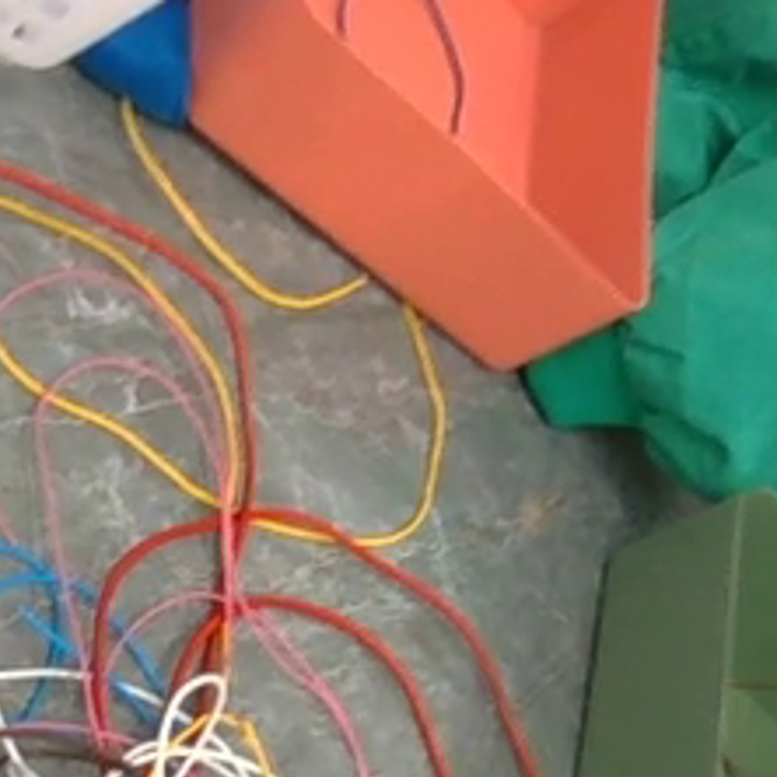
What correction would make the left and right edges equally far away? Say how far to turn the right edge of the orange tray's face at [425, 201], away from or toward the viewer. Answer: turn it away from the viewer by 5 degrees
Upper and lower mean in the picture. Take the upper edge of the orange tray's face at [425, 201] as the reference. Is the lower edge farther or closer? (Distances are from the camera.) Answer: farther
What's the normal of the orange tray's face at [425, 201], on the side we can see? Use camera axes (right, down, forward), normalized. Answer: (-0.08, 0.78, -0.62)
